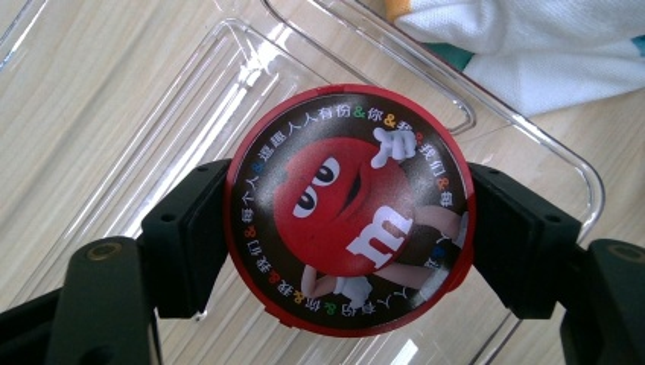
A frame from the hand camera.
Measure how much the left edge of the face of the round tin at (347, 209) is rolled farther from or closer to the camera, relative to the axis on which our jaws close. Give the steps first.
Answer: Normal (right, down, forward): (-0.05, -0.02, -1.00)
Line between the fingertips: (1.00, 0.00, 0.00)
Result: 3° farther
